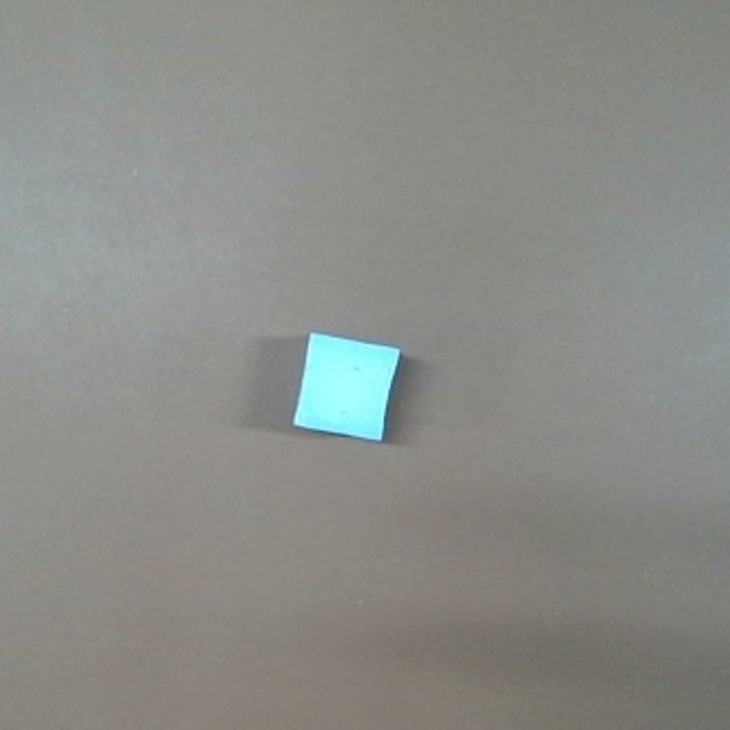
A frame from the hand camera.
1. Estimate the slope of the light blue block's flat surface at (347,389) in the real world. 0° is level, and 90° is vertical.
2 degrees
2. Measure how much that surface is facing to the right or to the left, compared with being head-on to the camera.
to the right by 5 degrees
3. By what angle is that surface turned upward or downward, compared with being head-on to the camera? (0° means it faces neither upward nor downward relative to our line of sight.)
downward by 1 degree
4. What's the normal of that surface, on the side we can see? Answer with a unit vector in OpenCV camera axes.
[0.10, 0.00, -0.99]
